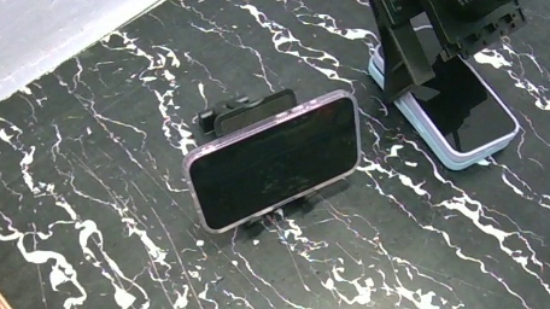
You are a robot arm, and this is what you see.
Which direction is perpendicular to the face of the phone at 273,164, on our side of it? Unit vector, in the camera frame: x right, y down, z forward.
(0.44, 0.40, -0.81)
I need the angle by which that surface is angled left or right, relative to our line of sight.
Right by 29 degrees
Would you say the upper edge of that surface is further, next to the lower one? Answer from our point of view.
No
